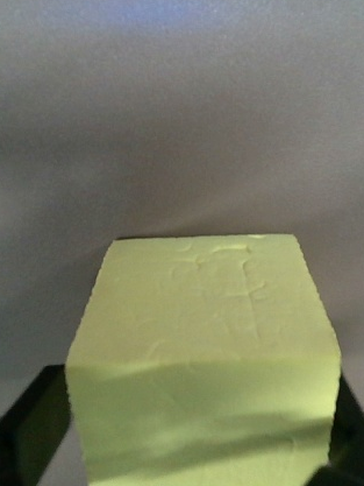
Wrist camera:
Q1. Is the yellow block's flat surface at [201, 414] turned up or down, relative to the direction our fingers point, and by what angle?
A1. Down by 13 degrees

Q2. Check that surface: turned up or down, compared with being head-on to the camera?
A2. Down

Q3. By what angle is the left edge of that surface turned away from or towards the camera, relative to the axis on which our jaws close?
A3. Towards by 2 degrees

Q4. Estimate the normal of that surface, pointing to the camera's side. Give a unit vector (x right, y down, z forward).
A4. x=-0.04, y=0.41, z=-0.91

